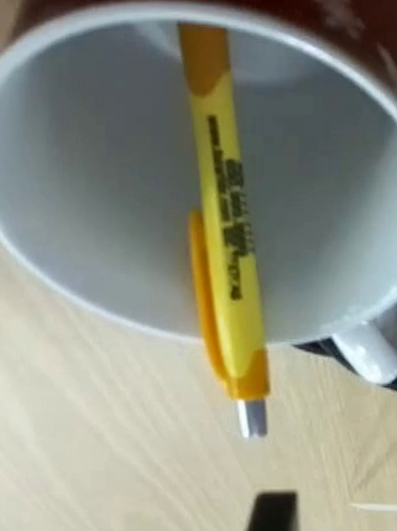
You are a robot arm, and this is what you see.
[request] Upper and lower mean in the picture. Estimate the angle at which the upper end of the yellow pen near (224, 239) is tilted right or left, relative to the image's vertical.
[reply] 6° left
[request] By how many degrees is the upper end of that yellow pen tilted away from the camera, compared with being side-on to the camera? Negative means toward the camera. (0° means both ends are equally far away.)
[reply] -1
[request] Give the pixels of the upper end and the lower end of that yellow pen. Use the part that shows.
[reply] (202, 23) and (244, 436)
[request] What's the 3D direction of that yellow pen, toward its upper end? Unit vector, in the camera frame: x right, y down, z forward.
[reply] (-0.09, -1.00, -0.04)
